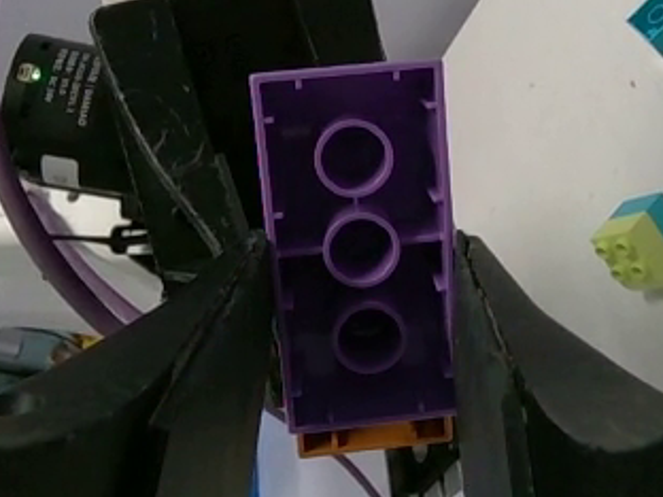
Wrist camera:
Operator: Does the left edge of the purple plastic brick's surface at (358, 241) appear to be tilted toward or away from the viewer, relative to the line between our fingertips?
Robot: toward
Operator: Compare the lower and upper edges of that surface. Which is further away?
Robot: lower
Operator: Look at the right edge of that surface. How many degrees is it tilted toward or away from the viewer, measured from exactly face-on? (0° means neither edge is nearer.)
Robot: 6° away
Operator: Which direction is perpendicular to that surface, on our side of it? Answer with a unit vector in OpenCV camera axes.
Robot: [0.06, 0.26, -0.96]
